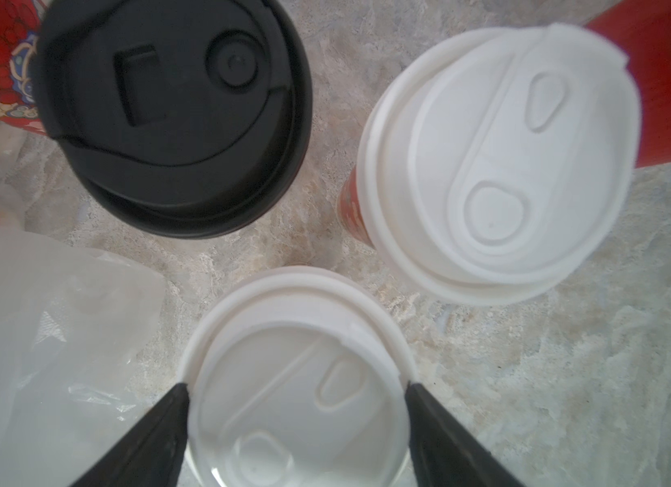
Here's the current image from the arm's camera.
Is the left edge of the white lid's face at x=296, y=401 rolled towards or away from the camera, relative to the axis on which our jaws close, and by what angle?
1° towards the camera
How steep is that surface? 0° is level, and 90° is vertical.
1°
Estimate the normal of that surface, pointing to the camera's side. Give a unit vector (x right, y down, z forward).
[0.13, 0.06, -0.99]
